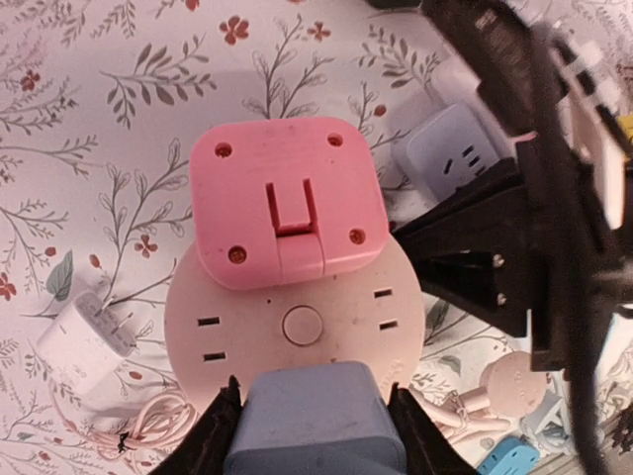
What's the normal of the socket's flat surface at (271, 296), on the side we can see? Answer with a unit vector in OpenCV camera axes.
[0.20, -0.09, -0.98]
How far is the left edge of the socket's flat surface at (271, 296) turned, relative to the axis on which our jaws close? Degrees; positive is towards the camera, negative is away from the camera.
11
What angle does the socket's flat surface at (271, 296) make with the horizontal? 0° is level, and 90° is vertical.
14 deg
